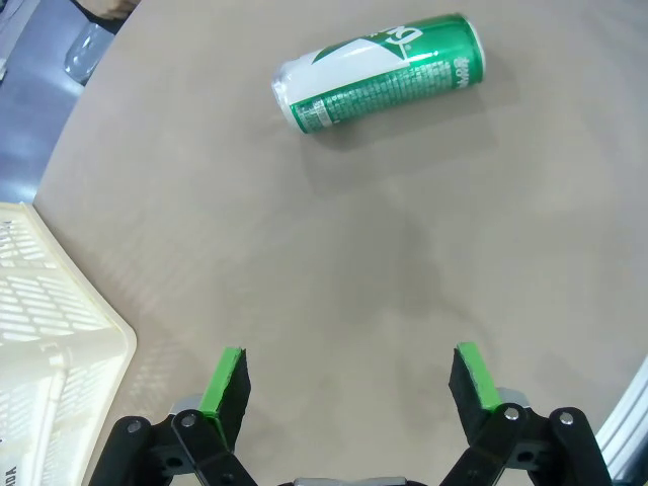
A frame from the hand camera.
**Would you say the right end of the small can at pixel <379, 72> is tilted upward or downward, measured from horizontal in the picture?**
Upward

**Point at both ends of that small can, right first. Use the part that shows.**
<480, 43> and <280, 108>

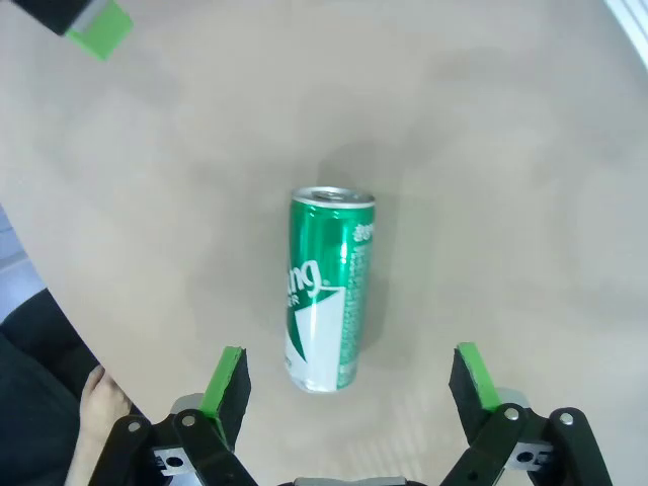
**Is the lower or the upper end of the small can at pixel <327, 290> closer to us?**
The upper end

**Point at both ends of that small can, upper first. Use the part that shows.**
<337, 187> and <317, 392>

